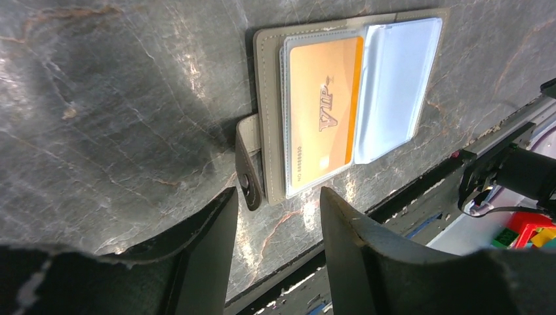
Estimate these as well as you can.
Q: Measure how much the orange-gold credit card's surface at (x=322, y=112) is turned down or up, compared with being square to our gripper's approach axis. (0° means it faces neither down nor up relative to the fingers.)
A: 21 degrees up.
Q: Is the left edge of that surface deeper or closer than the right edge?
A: Closer.
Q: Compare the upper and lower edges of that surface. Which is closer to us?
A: Upper.
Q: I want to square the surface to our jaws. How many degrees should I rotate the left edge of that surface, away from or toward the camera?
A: Turn it 35 degrees away from the camera.
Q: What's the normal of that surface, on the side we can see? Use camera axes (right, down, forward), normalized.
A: (0.56, 0.40, -0.73)
